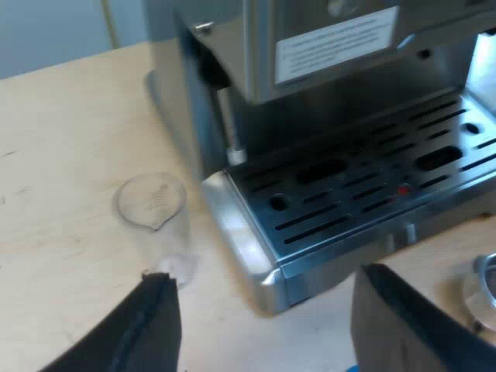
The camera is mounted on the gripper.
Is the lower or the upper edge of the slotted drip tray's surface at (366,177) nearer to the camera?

lower

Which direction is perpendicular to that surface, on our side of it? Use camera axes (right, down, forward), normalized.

x=-0.01, y=-0.63, z=-0.77

